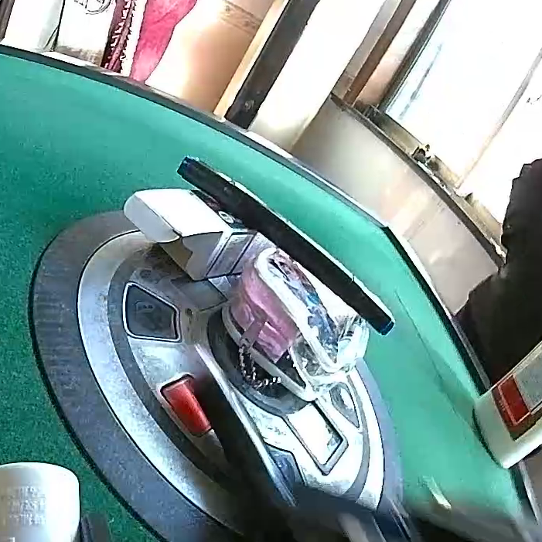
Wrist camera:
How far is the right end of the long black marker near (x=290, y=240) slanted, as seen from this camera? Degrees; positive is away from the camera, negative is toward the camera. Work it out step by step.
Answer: Ends: right (x=390, y=328); left (x=179, y=165)
Axis, left to right (right, down, forward): x=0.81, y=0.59, z=0.05
Result: 3
